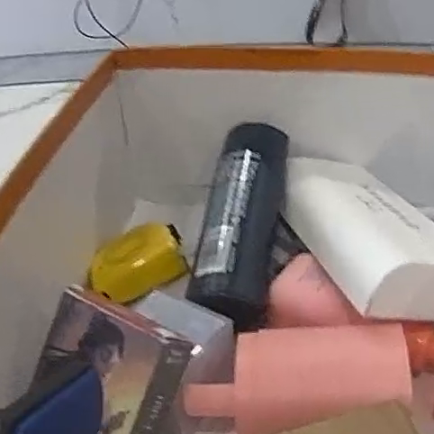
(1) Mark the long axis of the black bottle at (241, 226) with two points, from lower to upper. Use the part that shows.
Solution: (221, 329) and (263, 124)
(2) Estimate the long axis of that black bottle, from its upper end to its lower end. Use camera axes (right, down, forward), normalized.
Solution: x=-0.17, y=0.71, z=-0.68
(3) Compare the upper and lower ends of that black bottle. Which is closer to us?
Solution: lower
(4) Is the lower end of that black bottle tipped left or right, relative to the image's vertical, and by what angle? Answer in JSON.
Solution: {"direction": "left", "degrees": 12}
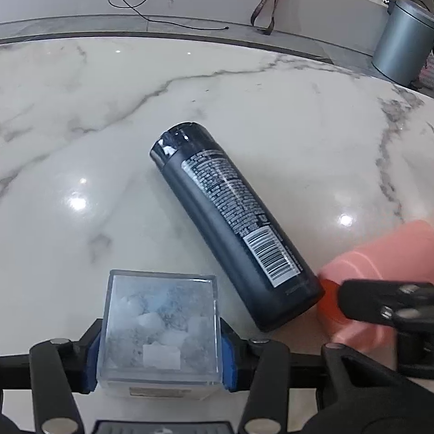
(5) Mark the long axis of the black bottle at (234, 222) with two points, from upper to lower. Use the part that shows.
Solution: (167, 130) and (295, 317)
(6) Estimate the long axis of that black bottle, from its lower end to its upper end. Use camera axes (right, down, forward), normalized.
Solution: x=-0.50, y=-0.74, z=0.45
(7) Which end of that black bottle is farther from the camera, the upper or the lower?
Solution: upper
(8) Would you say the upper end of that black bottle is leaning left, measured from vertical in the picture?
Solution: yes
